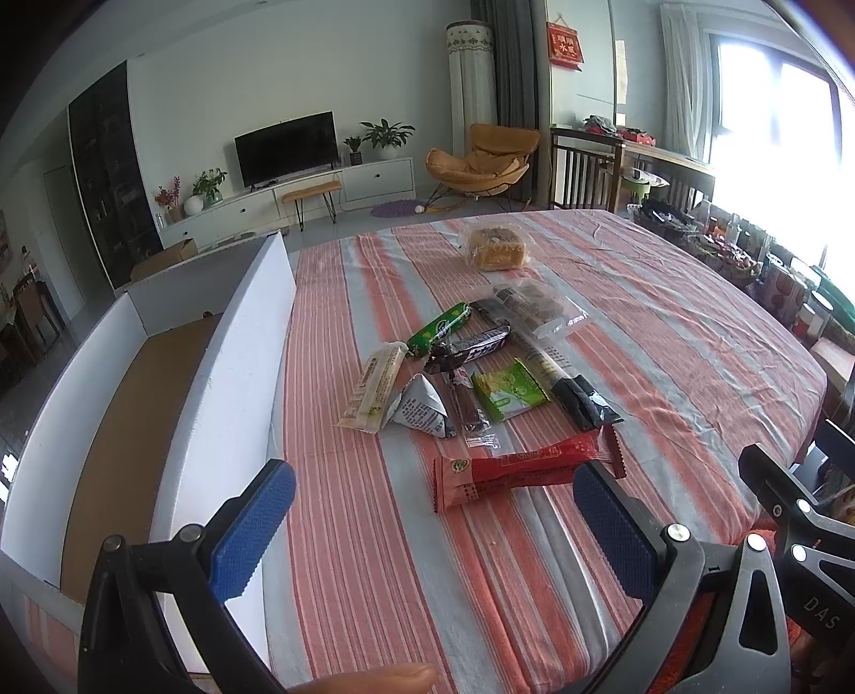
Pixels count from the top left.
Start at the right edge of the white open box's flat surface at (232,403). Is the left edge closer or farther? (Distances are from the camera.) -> Closer
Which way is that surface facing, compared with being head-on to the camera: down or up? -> Up
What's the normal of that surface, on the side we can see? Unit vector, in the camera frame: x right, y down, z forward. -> [0.98, -0.17, 0.13]
